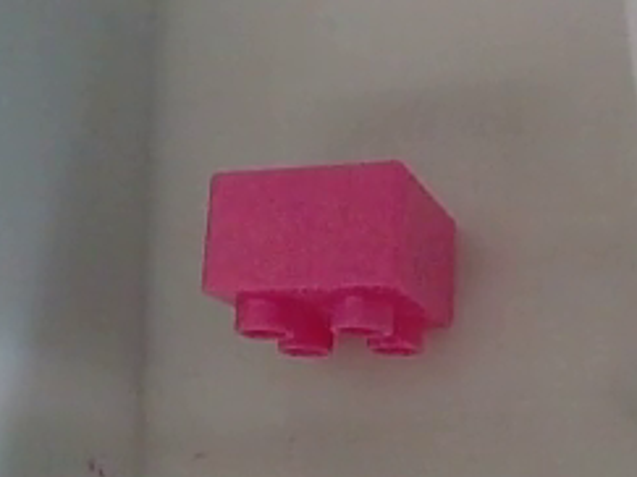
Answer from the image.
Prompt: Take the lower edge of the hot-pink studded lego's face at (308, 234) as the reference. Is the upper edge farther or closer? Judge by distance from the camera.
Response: farther

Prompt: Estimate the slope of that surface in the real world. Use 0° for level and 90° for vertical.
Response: 2°

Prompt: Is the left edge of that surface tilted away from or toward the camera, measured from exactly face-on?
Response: away

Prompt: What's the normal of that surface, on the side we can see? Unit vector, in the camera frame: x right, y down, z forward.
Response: (-0.37, -0.23, -0.90)

